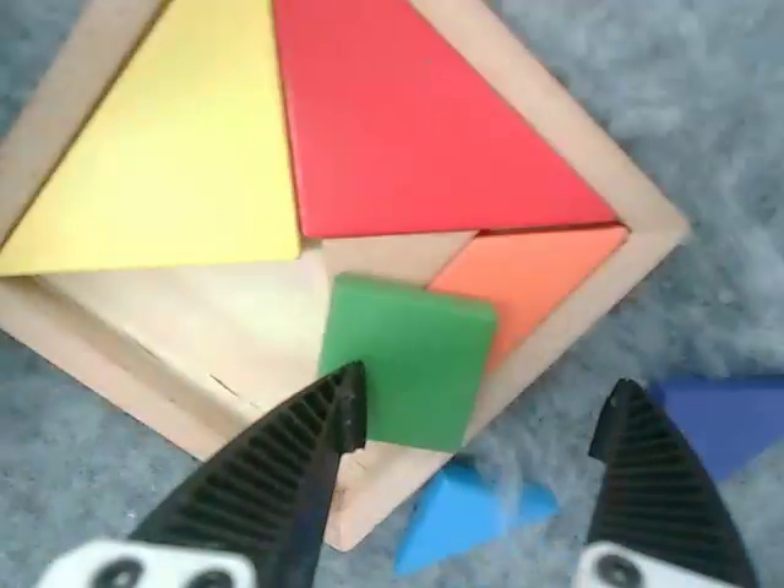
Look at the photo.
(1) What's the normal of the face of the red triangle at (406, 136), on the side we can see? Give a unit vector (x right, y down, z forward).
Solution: (0.01, 0.35, -0.94)
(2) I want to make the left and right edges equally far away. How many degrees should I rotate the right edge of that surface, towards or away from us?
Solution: Turn it 2° towards us
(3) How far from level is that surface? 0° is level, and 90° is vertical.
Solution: 1°
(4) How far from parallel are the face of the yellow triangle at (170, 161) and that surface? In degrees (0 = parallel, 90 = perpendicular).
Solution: 1°
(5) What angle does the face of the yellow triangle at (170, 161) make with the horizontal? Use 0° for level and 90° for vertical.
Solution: 1°
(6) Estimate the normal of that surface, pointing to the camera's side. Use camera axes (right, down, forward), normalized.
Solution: (0.01, 0.33, -0.94)
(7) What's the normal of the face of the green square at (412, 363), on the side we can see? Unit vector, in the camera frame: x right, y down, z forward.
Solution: (-0.03, 0.33, -0.94)
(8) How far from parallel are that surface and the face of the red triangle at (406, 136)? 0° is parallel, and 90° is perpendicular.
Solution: 2°
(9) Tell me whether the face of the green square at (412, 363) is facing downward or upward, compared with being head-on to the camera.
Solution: Down
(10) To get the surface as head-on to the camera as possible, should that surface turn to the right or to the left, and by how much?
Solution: 0°
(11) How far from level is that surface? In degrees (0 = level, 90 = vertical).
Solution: 3°
